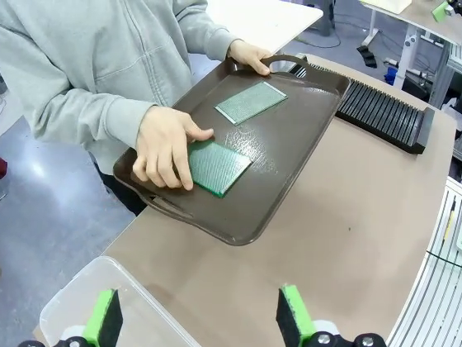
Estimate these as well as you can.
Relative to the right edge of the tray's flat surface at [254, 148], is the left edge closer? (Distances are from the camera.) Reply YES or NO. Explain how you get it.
Normal (right, down, forward): [-0.18, -0.62, -0.76]
Result: NO
